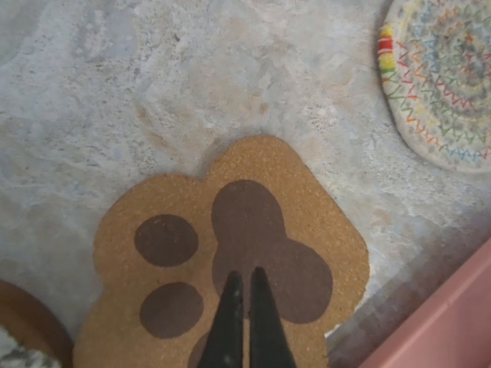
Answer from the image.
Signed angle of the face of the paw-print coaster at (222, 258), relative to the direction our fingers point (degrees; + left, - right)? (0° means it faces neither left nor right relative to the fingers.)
-10
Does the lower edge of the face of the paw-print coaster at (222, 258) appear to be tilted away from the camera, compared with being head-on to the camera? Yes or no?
yes
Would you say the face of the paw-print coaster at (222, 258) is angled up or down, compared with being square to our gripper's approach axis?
up
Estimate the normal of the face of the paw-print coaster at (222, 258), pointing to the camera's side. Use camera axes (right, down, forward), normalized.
[0.16, 0.09, -0.98]
